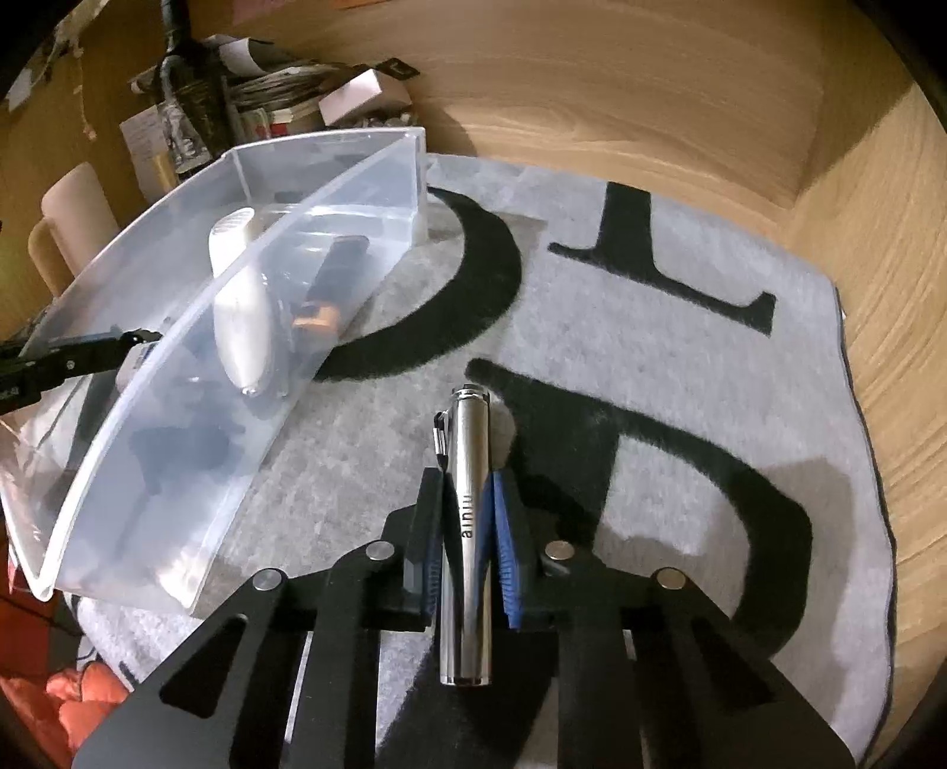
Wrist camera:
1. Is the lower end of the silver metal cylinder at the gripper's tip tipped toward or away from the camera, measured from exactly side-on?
Toward.
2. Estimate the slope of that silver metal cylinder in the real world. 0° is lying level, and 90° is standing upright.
2°.
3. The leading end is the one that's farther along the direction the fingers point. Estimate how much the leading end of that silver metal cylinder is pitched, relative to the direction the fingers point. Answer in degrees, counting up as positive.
42
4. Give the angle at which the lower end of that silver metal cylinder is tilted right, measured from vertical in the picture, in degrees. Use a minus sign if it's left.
0
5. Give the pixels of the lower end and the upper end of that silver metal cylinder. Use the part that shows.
[465, 685] and [466, 384]
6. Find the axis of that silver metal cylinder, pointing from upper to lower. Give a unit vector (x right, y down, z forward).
x=0.01, y=0.83, z=-0.56
